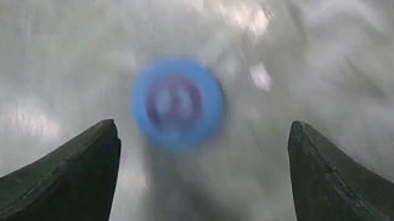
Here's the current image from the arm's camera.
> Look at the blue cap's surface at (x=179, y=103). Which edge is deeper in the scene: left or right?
Left.
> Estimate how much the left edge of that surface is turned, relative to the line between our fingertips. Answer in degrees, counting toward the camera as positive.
-7
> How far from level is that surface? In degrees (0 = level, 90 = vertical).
3°.
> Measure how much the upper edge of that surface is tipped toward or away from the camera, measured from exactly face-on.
1° away.
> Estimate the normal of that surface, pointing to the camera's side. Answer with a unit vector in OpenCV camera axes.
x=-0.17, y=0.00, z=-0.99
